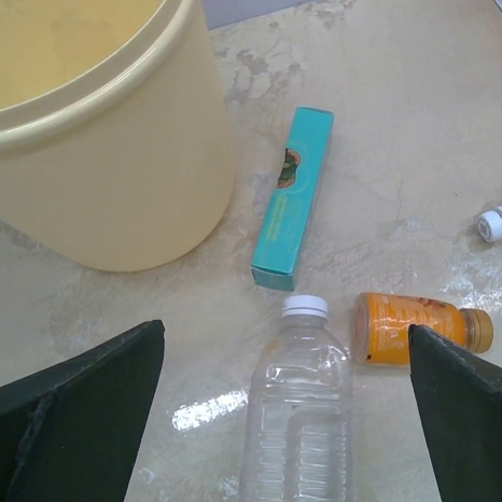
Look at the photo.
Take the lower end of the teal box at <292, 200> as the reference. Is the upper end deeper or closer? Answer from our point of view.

deeper

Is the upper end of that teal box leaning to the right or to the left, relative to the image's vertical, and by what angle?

to the right by 16 degrees

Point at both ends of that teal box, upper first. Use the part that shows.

<318, 109> and <267, 287>

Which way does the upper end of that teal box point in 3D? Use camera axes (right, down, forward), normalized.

[0.28, -0.90, 0.34]

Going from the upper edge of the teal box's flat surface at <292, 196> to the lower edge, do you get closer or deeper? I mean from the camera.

closer

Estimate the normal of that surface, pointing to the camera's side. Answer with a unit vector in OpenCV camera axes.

[-0.15, -0.39, -0.91]

